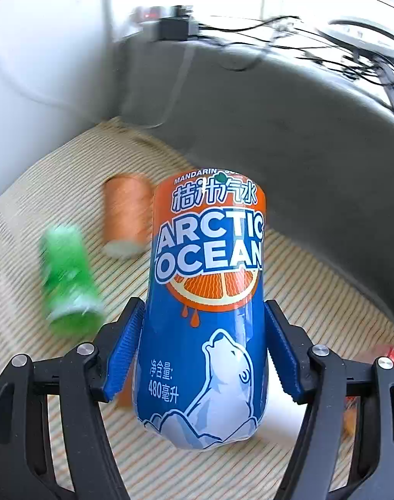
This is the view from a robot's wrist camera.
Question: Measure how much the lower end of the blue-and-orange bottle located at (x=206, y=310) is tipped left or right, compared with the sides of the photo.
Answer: 4° left

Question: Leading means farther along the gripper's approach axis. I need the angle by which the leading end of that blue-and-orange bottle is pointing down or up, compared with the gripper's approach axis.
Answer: 53° up

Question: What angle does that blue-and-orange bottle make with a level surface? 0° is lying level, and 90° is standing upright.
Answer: 10°

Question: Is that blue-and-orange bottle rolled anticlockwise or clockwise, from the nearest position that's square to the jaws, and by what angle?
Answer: 5° clockwise

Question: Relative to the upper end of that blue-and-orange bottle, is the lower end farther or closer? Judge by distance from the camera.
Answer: closer

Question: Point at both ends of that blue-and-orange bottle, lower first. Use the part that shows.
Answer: (x=195, y=449) and (x=215, y=168)

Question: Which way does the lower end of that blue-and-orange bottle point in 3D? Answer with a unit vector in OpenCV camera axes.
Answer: [-0.08, 0.93, -0.35]

